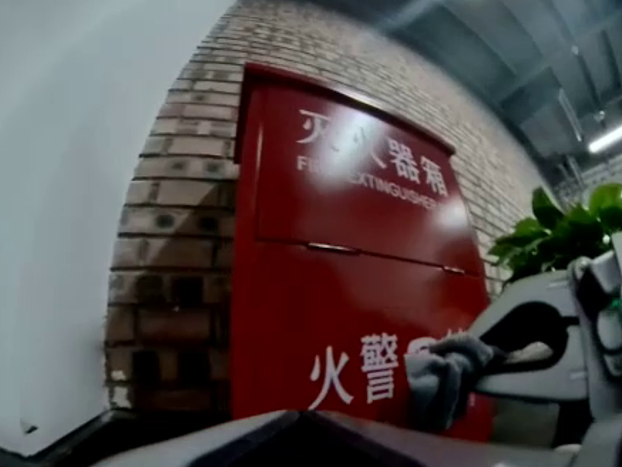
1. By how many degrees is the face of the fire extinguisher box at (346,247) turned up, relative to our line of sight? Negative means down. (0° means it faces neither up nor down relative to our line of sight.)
25
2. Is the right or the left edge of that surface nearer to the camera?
the left edge
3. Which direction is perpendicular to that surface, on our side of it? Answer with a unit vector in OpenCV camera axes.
(0.37, -0.43, -0.83)
